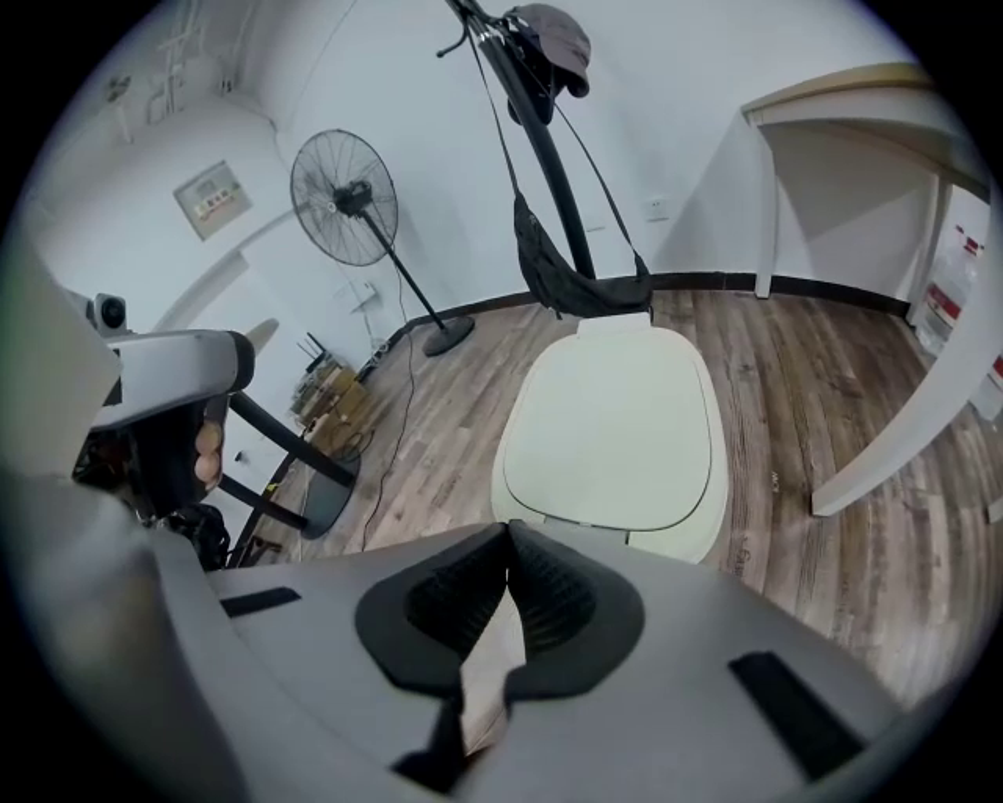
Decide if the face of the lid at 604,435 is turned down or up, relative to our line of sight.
Up.

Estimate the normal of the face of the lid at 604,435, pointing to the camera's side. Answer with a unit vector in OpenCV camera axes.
x=-0.40, y=-0.61, z=-0.68

